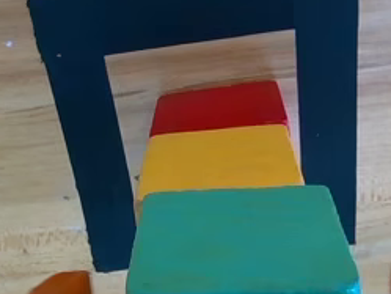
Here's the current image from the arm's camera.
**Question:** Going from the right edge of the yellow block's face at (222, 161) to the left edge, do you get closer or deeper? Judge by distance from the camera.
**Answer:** Deeper

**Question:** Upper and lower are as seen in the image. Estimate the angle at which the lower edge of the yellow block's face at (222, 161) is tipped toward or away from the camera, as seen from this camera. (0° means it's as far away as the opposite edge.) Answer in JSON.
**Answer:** {"direction": "toward", "degrees": 66}

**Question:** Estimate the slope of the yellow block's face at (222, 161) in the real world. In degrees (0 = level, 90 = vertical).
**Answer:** 90 deg

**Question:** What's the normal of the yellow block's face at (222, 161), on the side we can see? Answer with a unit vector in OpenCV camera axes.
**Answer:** [-0.10, -0.92, -0.37]

